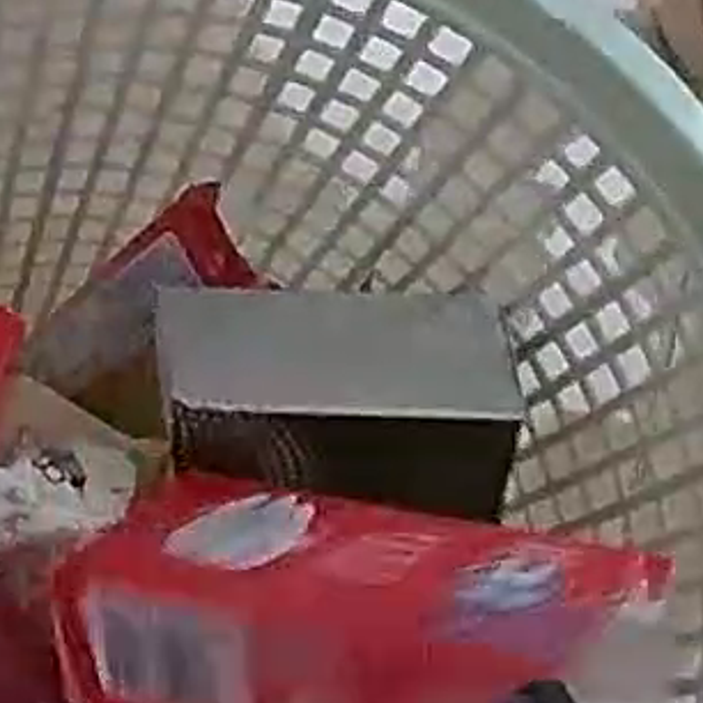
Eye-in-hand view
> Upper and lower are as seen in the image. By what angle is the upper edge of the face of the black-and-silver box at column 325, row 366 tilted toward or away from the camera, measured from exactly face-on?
Away from the camera by 40 degrees.
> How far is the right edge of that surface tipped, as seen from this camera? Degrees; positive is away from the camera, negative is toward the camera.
12
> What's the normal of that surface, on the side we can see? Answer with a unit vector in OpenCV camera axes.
[0.17, -0.64, -0.75]
